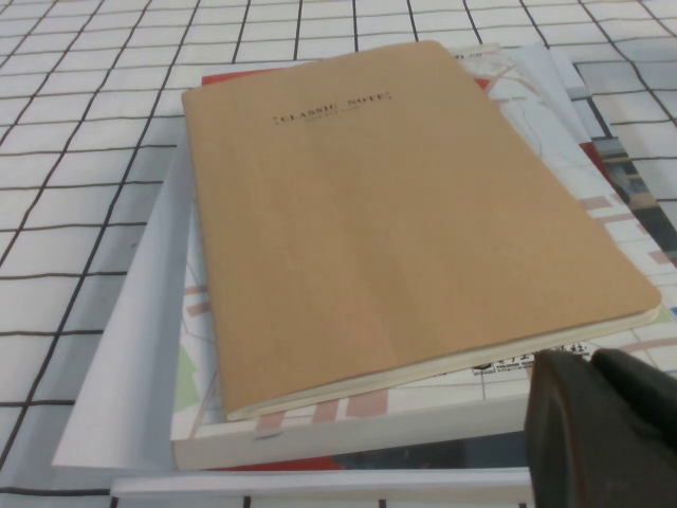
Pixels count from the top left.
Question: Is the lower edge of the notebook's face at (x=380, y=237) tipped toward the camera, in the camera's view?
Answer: Yes.

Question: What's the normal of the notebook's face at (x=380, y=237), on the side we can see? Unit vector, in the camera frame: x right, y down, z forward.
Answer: [-0.12, -0.73, -0.67]

